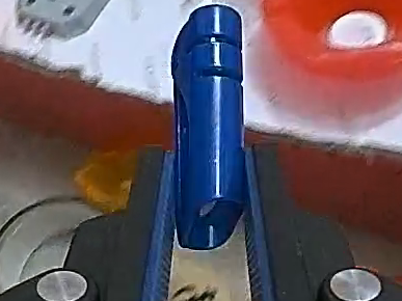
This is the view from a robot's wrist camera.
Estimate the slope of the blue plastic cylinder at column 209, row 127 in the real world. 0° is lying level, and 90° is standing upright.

10°

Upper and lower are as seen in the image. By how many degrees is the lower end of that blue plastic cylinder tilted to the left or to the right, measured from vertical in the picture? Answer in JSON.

{"direction": "none", "degrees": 0}

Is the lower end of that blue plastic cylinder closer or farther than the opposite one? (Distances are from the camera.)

closer

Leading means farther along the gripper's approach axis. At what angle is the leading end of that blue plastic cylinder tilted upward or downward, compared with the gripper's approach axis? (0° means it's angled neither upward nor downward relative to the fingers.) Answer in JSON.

{"direction": "up", "degrees": 41}

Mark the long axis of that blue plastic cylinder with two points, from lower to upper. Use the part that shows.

column 208, row 250 and column 210, row 4

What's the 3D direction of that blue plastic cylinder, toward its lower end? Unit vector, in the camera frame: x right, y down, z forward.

x=-0.01, y=0.93, z=-0.36

